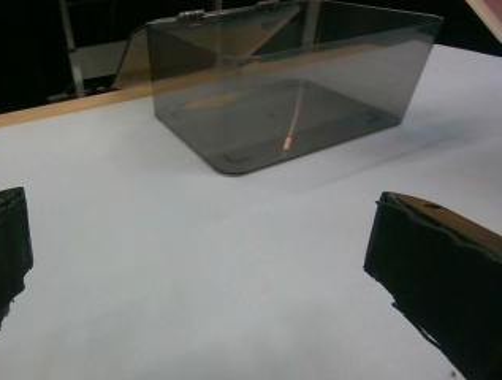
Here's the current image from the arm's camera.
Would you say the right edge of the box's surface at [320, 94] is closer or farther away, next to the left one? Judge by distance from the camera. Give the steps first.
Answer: Normal (right, down, forward): [0.58, 0.53, -0.62]
Result: Farther away
